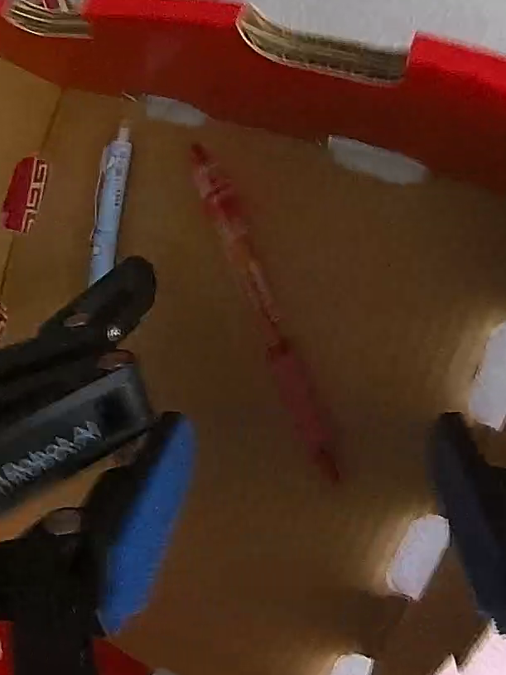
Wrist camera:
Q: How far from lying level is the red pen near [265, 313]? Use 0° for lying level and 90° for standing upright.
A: 0°
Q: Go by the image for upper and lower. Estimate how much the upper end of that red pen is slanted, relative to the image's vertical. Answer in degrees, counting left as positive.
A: 22
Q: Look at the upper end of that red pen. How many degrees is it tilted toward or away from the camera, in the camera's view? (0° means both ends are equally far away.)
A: away by 8°
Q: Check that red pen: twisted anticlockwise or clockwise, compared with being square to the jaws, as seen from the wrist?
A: anticlockwise
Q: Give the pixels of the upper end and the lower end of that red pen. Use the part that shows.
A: [197, 143] and [337, 481]
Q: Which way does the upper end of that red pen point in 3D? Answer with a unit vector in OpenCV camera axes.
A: x=-0.38, y=-0.92, z=0.08
